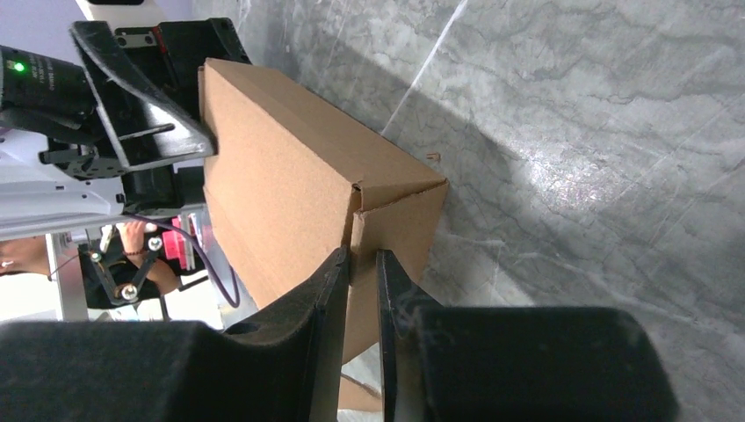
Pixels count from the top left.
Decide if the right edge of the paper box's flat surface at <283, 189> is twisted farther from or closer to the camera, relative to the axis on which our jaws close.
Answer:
Closer
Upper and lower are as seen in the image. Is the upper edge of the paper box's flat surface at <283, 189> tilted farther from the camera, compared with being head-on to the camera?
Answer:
No
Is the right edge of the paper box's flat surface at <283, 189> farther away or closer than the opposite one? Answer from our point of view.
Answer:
Closer
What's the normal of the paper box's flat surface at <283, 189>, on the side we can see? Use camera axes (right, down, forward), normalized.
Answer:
[-0.79, 0.18, -0.59]
